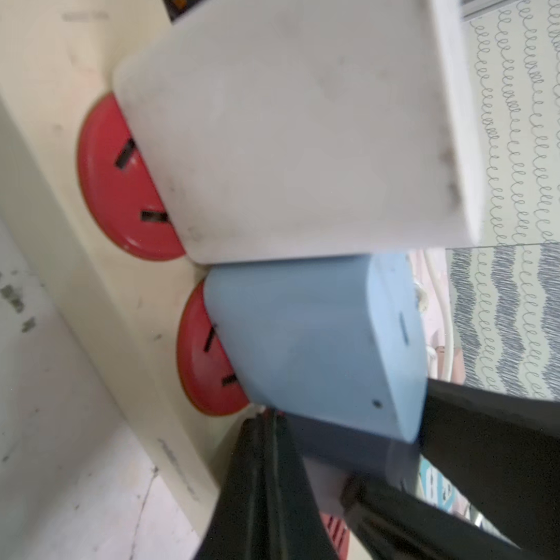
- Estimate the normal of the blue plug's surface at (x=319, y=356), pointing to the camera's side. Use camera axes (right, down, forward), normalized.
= x=-0.43, y=0.54, z=-0.72
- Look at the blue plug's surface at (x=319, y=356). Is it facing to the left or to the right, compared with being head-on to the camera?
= left
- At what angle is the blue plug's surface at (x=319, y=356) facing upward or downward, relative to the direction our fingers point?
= down by 5 deg
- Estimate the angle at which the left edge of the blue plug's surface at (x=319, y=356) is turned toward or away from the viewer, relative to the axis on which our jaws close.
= away by 28 deg
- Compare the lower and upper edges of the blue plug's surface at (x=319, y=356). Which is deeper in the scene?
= lower
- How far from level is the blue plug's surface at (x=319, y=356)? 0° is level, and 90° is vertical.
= 85 deg
